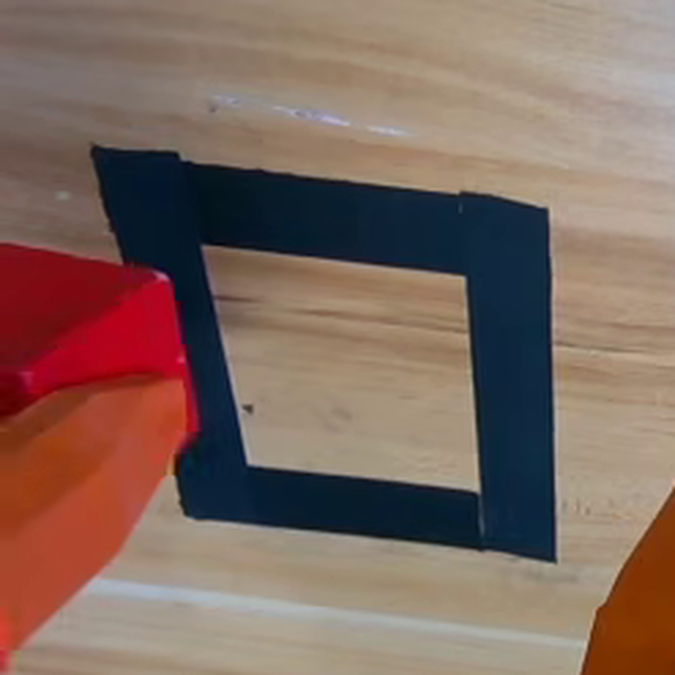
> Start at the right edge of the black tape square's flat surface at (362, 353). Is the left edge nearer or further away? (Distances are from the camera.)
further away
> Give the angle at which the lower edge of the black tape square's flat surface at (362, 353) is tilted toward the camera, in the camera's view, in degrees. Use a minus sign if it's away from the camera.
-31
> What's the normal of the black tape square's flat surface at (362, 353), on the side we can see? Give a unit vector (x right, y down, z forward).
x=-0.43, y=0.46, z=-0.78
